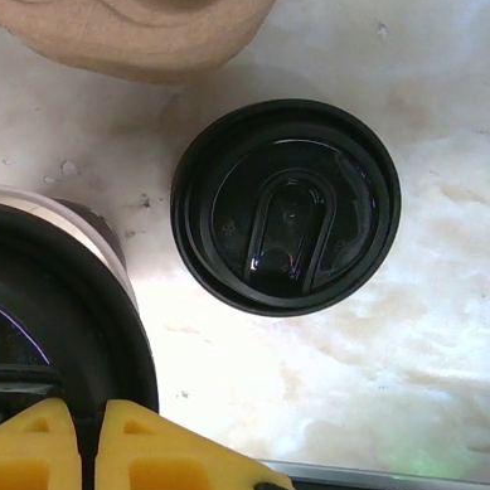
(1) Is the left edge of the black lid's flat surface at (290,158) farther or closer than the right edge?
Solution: closer
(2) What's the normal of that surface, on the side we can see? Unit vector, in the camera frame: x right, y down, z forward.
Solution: x=0.18, y=0.21, z=-0.96
